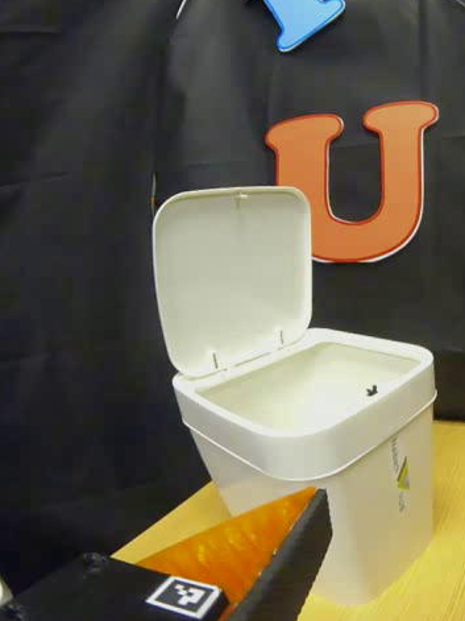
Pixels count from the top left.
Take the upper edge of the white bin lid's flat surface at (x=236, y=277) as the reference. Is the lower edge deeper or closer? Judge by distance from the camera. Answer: Deeper
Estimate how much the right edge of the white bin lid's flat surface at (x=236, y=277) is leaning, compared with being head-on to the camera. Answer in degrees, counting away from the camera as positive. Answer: 37
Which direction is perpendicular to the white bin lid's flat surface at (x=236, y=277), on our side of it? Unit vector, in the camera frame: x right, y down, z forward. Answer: (0.59, 0.18, -0.79)
